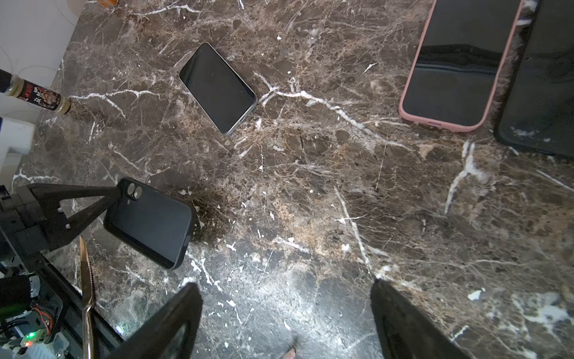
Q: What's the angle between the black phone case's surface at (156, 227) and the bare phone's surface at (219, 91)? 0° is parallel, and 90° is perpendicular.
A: 3°
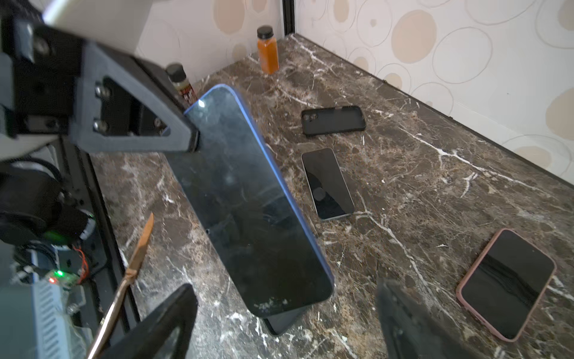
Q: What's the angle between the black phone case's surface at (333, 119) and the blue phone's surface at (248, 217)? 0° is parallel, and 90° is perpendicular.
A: 44°
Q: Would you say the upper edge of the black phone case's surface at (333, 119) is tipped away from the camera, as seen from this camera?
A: Yep
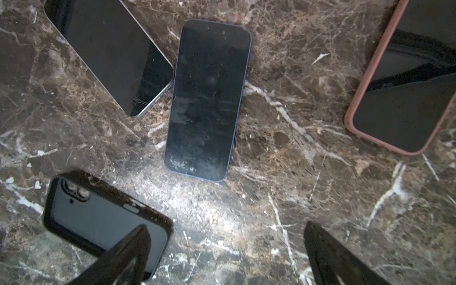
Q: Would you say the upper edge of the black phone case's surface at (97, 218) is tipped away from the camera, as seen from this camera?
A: Nope
